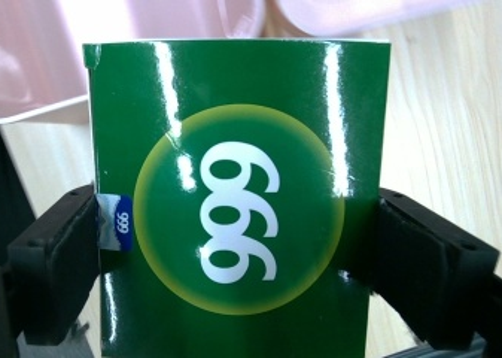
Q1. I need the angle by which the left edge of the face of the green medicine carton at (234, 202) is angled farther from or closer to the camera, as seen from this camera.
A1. Closer to the camera by 5°.

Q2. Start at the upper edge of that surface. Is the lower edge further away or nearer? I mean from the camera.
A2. Further away.

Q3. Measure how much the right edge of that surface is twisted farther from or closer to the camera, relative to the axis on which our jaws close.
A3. Closer to the camera by 2°.

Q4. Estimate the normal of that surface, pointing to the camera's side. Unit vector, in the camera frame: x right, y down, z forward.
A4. x=0.13, y=0.14, z=-0.98

